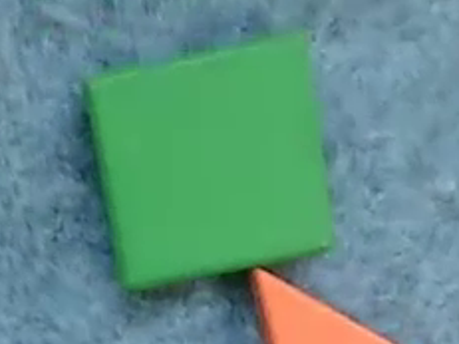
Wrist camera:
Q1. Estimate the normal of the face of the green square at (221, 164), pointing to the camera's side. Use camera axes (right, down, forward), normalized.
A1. [0.13, 0.02, -0.99]

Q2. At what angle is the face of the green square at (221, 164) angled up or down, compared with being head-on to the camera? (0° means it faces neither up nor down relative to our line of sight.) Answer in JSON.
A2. {"direction": "down", "degrees": 1}

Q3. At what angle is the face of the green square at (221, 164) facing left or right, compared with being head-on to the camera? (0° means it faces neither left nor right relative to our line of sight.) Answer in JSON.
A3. {"direction": "right", "degrees": 7}

